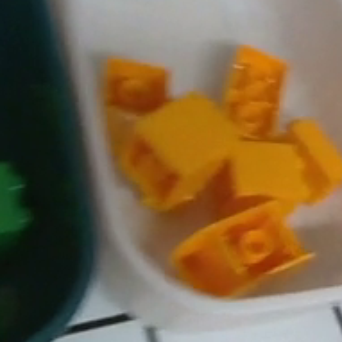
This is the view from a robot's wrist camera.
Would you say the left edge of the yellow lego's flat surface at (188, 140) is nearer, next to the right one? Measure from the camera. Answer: yes
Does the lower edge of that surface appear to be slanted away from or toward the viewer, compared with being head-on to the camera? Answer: toward
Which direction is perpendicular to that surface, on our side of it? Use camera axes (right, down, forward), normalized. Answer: x=0.28, y=-0.49, z=-0.82
